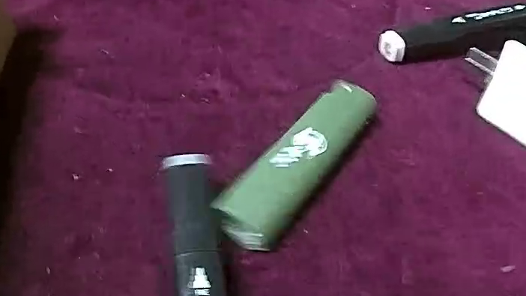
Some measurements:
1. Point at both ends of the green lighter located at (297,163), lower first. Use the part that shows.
(227,236) and (366,89)
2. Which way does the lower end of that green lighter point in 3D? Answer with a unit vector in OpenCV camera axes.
[-0.60, 0.57, -0.56]
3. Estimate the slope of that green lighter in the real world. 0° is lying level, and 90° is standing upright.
1°.
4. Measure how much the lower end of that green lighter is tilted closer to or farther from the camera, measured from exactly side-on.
Closer to the camera by 38°.
